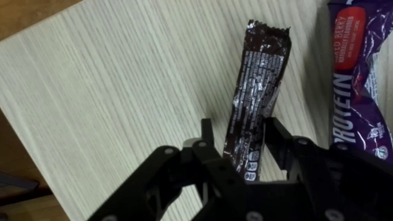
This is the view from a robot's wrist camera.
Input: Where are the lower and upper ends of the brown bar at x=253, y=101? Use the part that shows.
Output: x=234, y=177 and x=272, y=21
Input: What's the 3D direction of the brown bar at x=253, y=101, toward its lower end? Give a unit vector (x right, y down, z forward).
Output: [-0.16, 0.95, 0.29]
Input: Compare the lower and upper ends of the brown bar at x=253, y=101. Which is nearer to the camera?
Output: Upper.
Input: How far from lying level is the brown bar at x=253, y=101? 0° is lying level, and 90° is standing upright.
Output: 1 degree.
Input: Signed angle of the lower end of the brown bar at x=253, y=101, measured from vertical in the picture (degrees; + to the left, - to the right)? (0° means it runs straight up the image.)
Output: 14
